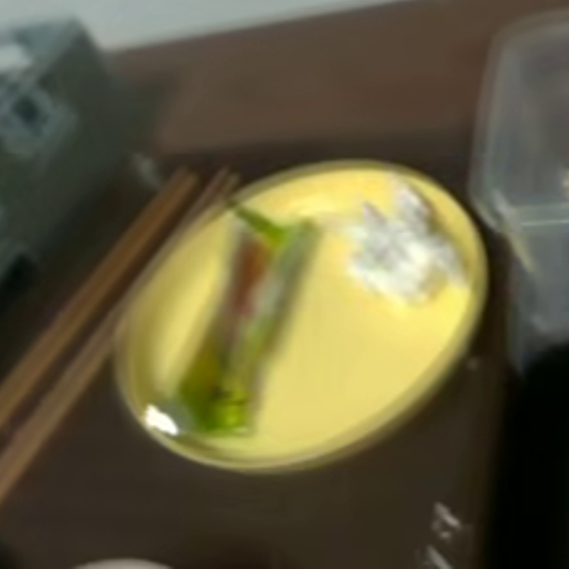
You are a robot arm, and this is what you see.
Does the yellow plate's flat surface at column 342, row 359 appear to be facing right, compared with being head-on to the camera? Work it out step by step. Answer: Normal (right, down, forward): x=-0.37, y=-0.66, z=-0.65
Result: No.
